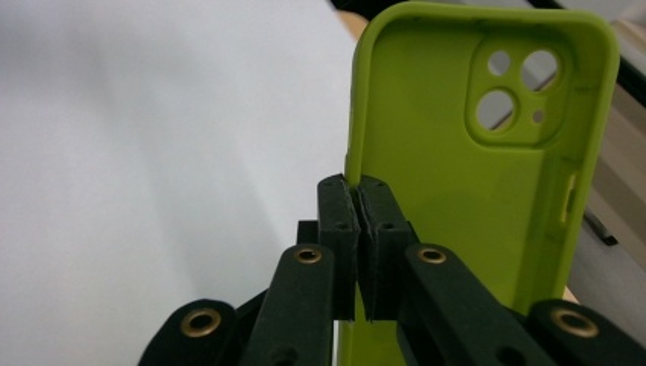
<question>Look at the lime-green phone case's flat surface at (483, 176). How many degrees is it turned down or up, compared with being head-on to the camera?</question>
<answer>11° down.</answer>
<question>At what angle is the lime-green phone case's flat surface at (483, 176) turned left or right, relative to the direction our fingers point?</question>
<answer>6° left.</answer>
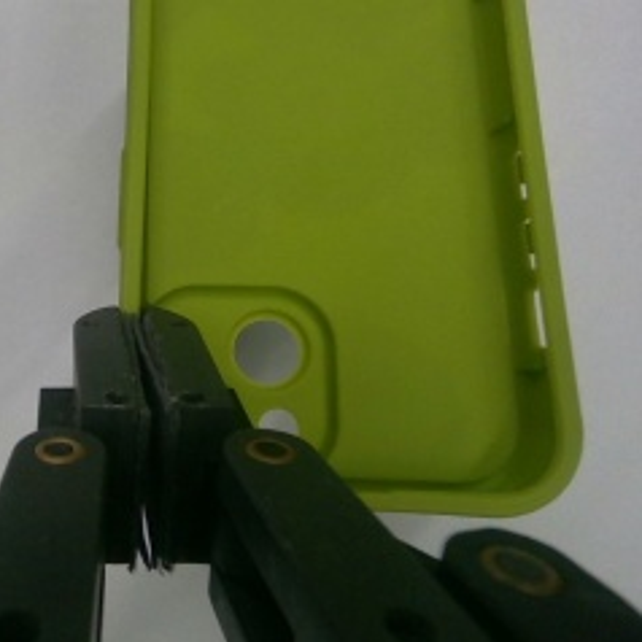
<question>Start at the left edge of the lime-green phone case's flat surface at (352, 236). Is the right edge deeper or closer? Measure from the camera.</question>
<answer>Deeper.</answer>
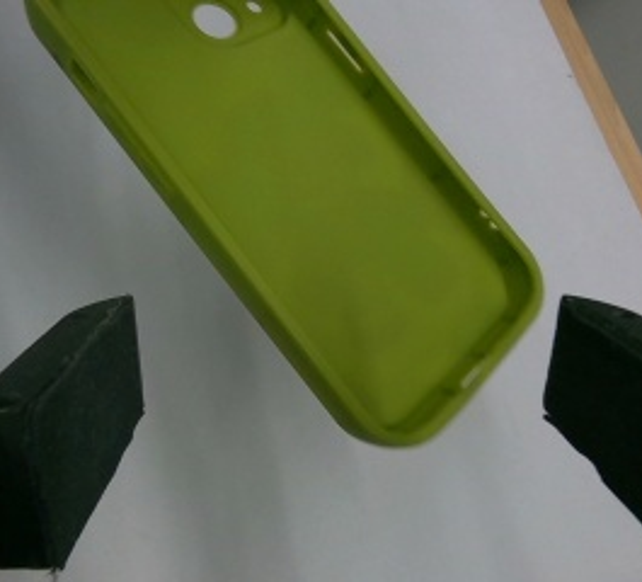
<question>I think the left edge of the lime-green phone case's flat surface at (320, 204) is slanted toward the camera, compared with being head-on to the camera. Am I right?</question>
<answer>Yes.</answer>
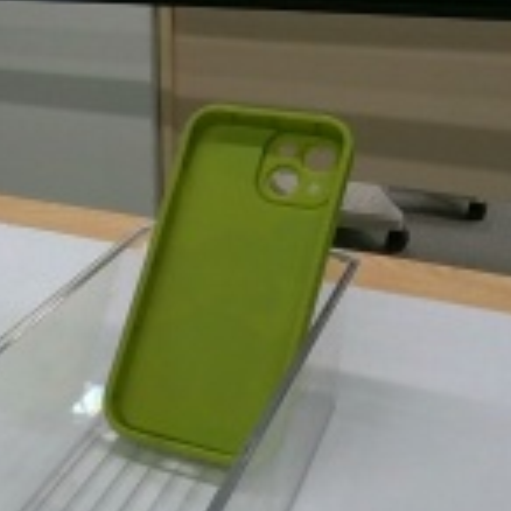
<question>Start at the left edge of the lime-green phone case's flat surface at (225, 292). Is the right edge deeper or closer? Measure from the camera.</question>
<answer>Closer.</answer>
